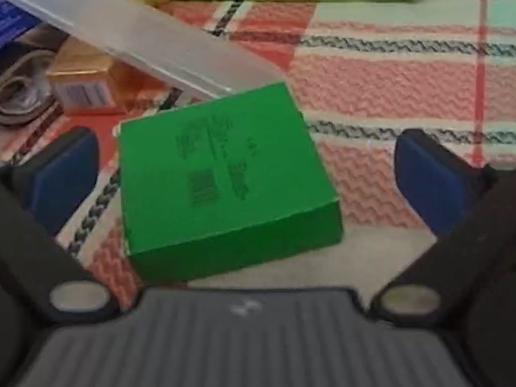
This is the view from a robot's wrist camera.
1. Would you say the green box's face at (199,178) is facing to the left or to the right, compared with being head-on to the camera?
To the left.
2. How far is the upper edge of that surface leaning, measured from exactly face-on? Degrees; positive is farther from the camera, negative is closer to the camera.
40
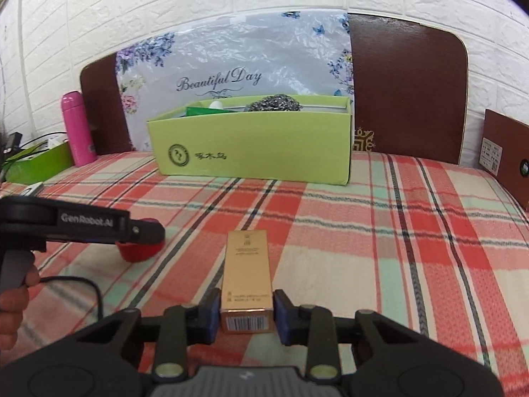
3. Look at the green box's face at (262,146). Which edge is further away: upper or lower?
The lower edge.
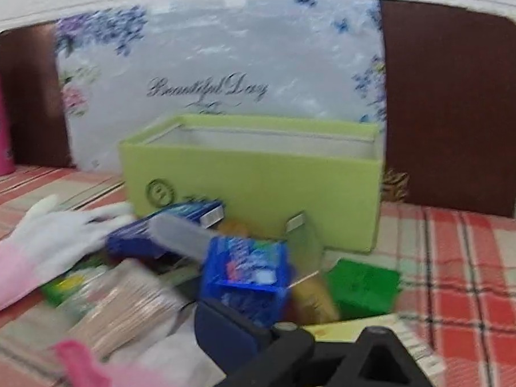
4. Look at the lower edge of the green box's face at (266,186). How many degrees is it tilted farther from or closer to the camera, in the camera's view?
22 degrees farther from the camera.
